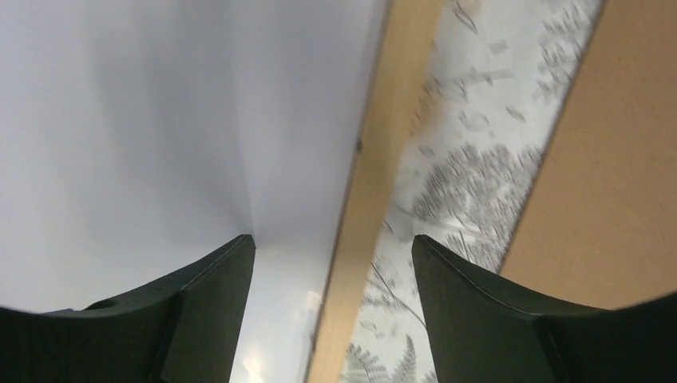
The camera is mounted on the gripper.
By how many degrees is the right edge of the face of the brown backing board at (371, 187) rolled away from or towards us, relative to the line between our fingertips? Away by 2 degrees.
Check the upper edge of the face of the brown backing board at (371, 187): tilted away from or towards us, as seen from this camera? Towards.
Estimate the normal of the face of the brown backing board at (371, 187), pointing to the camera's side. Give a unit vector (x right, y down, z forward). x=0.02, y=0.40, z=-0.92
